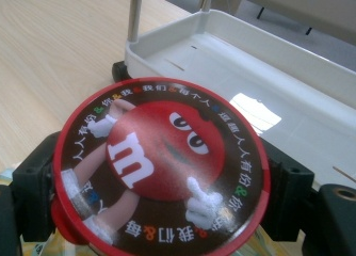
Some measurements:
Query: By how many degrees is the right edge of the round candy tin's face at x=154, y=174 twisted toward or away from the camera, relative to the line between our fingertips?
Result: away by 1 deg
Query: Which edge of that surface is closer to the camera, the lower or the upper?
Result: lower
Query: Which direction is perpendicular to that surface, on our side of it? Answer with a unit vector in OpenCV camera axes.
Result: (0.20, -0.55, -0.81)
